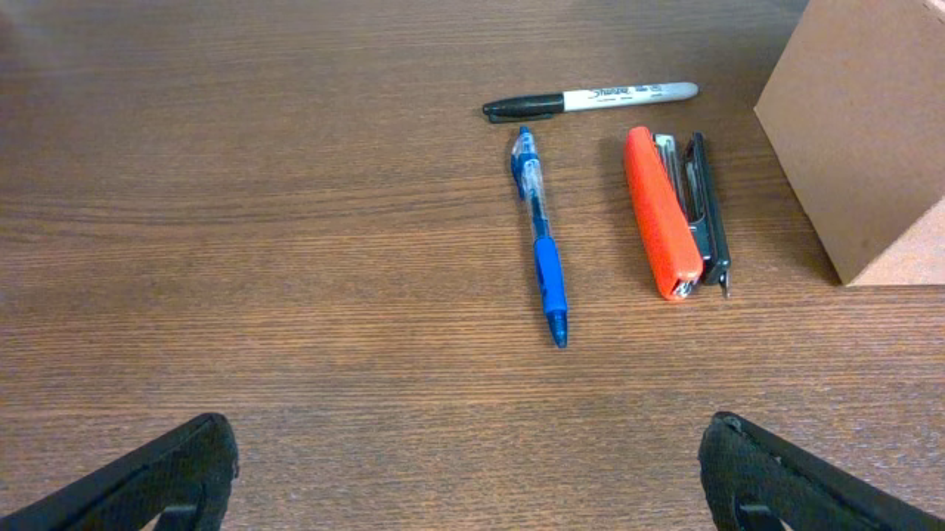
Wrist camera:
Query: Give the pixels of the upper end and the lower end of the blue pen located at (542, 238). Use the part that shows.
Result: (518, 128) and (564, 347)
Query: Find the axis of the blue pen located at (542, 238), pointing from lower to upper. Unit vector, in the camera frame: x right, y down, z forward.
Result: x=-0.08, y=-0.80, z=0.59
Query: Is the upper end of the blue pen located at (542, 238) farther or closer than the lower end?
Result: Farther
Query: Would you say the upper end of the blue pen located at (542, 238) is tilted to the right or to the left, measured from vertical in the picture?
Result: Left
